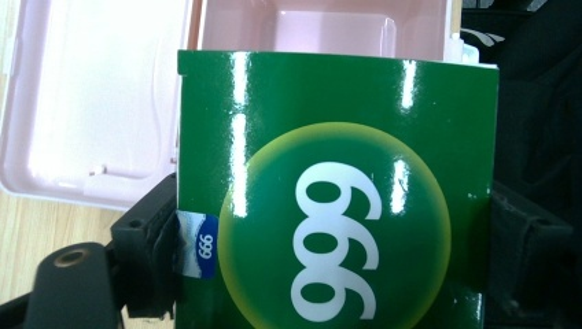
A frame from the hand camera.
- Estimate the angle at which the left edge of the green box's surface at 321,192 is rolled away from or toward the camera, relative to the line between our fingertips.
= 0 degrees
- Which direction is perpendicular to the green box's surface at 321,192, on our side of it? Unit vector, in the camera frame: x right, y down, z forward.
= x=-0.01, y=0.04, z=-1.00
